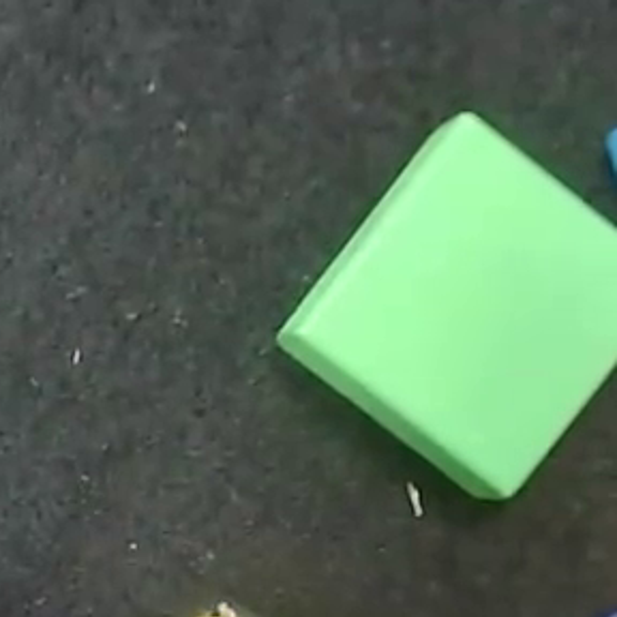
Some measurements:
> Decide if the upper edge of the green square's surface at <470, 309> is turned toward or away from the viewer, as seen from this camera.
away from the viewer
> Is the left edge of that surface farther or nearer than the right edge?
nearer
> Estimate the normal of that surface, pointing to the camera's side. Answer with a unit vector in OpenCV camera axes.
(0.34, -0.16, -0.93)
